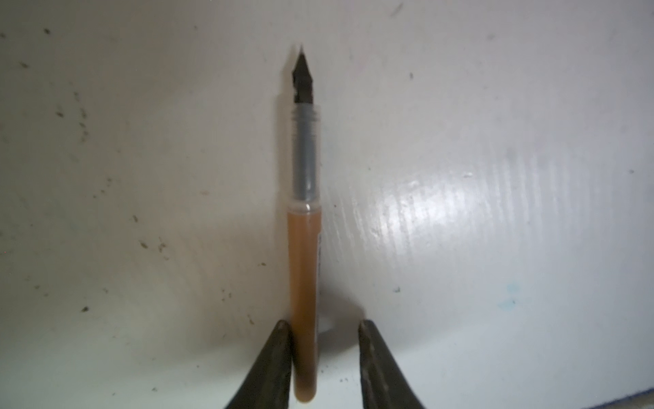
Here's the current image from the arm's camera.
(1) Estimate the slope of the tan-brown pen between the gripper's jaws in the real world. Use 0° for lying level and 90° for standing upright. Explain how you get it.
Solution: Ends: upper <305, 49>; lower <305, 401>
Axis, lower to upper (right, down, forward): [0.02, -0.98, -0.22]
Up: [0.03, 0.29, -0.96]
Result: 4°
